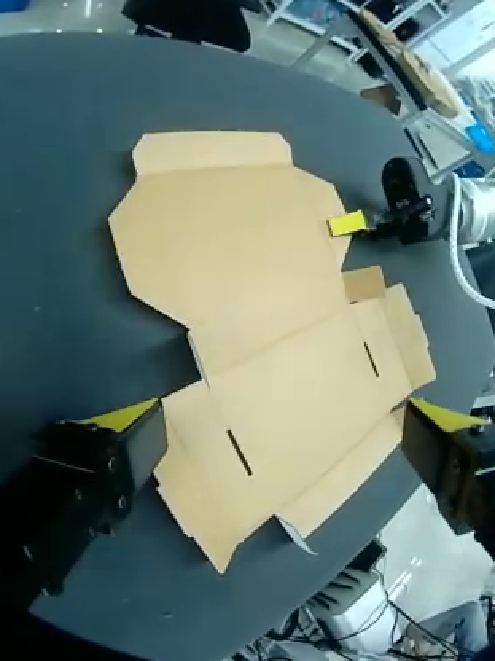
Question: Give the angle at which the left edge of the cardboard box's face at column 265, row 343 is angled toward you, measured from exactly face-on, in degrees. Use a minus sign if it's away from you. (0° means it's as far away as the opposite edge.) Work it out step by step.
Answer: Normal (right, down, forward): x=0.50, y=-0.22, z=-0.84
Result: 33

